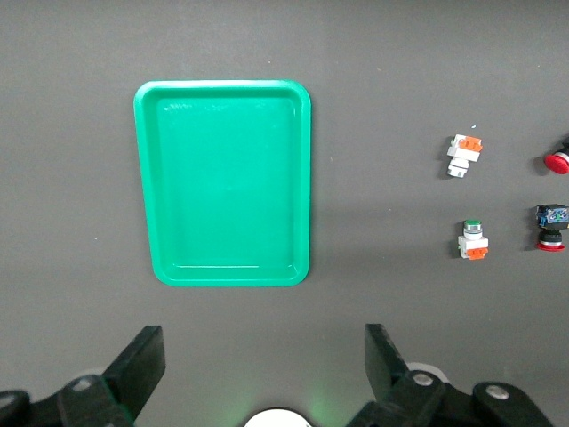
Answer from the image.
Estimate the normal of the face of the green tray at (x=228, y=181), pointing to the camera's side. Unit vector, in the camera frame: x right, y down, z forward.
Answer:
(-0.01, 0.26, -0.97)
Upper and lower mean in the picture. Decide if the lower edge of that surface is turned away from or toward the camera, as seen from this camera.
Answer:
Away.
